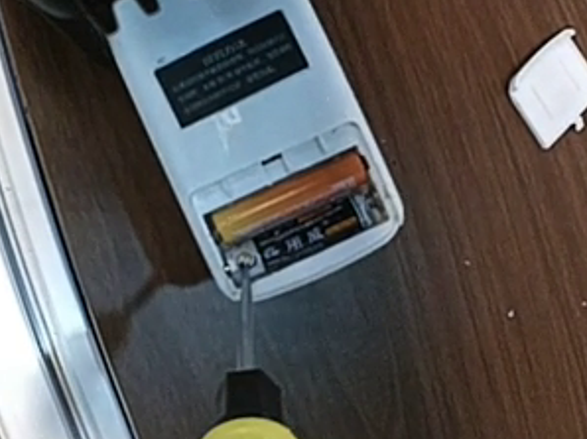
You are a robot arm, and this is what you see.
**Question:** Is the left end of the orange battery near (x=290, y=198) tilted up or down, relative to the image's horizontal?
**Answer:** Down.

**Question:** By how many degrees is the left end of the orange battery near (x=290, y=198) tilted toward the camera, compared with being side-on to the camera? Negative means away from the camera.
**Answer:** 2

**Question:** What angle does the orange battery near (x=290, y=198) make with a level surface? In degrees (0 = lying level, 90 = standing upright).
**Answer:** 17 degrees.

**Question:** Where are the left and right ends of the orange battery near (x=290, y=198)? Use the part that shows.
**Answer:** (x=215, y=232) and (x=365, y=163)

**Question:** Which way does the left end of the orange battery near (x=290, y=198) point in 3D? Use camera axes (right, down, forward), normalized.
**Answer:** (-0.91, 0.42, -0.02)

